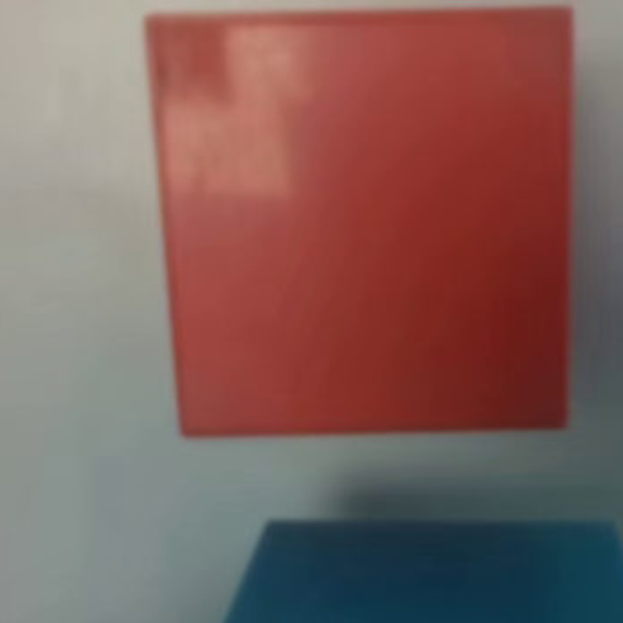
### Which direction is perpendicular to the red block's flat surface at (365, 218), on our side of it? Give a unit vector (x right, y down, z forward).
[-0.03, 0.13, -0.99]

